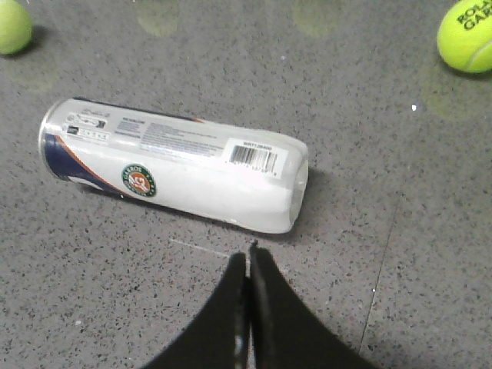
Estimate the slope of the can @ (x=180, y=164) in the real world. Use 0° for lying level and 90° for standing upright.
3 degrees.
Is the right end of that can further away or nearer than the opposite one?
Nearer.
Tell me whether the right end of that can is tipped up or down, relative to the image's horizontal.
Down.
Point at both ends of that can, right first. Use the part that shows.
(x=303, y=197) and (x=40, y=127)
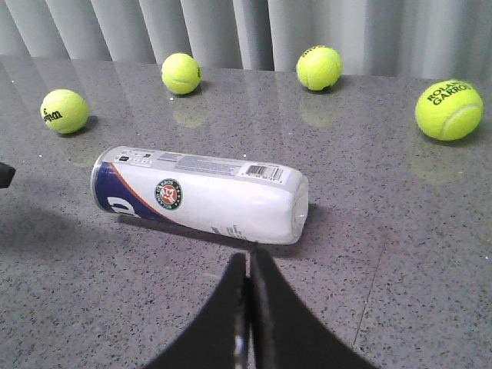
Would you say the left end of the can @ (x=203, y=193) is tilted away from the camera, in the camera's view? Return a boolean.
True
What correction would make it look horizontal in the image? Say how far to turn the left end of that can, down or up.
Turn it 10 degrees down.
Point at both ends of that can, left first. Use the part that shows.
(x=91, y=174) and (x=307, y=211)
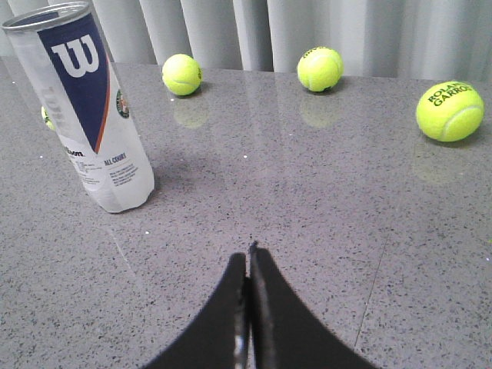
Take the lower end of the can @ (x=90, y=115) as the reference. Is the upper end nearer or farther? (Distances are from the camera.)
Nearer.
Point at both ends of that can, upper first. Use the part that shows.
(x=40, y=8) and (x=133, y=207)
